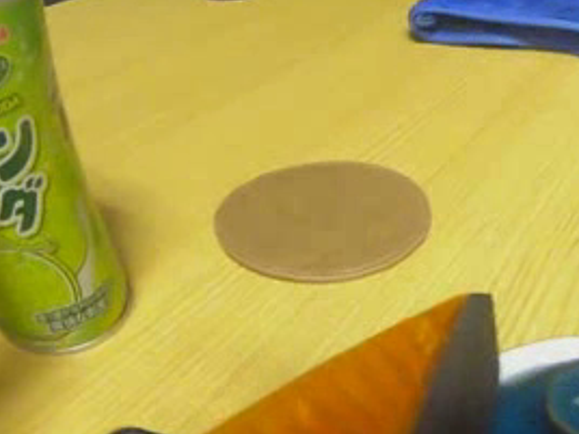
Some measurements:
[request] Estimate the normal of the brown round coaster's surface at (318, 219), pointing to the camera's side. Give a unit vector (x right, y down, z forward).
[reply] (-0.11, -0.81, -0.57)
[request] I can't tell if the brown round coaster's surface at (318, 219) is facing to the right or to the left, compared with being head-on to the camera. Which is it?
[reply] To the left
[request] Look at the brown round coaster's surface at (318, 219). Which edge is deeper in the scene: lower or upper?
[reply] The upper edge
